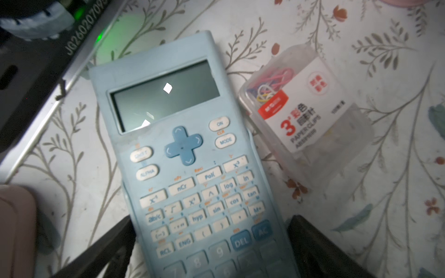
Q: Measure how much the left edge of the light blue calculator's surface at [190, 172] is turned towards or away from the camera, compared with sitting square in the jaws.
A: Towards the camera by 3°.
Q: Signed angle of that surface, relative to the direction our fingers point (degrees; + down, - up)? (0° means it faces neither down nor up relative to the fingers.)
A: -33
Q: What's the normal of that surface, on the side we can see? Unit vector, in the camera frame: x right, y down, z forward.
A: (0.12, -0.08, -0.99)
